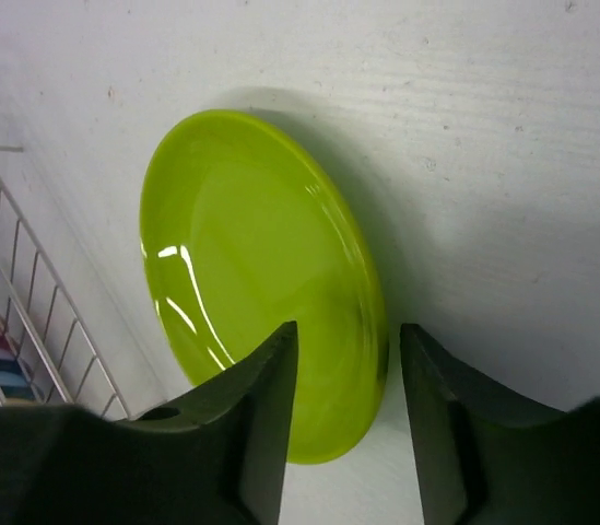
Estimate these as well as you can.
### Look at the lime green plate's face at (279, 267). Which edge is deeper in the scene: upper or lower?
the lower edge

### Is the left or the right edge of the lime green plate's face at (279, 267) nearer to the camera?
the right edge

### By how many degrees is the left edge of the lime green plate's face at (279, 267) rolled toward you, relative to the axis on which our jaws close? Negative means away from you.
-37

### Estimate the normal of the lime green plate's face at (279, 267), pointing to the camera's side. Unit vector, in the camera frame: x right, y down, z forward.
(-0.69, 0.27, -0.67)

